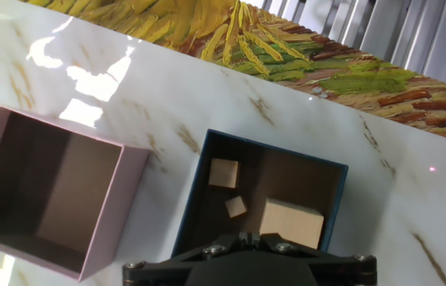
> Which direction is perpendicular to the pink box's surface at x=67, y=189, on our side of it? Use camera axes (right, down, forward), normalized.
(-0.14, -0.07, -0.99)
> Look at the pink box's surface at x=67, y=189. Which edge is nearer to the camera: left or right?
the right edge
